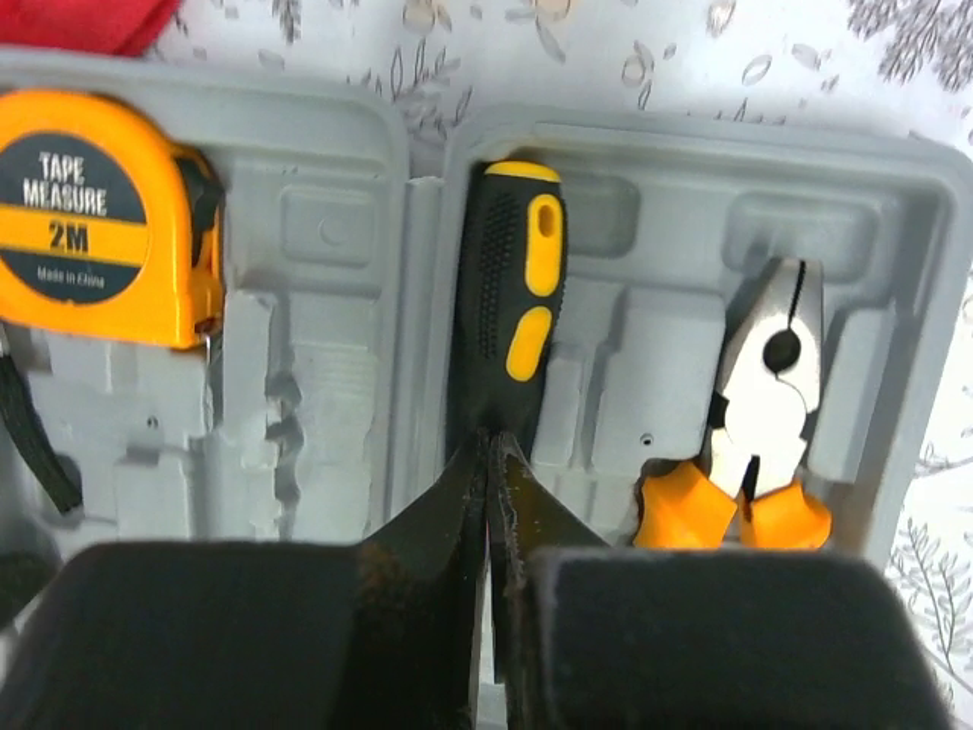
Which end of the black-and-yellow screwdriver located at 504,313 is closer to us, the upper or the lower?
the upper end

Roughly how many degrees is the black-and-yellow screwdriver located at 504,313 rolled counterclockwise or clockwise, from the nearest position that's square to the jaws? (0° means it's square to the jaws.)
9° clockwise

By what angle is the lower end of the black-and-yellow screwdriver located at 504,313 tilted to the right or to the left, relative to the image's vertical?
8° to the left

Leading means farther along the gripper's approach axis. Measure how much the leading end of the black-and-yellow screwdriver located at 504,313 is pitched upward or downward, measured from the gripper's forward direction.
59° upward

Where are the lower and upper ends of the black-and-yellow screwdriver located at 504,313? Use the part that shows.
483,457 and 526,162

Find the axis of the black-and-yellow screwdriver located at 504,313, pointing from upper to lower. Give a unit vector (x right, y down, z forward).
x=-0.13, y=0.94, z=0.32

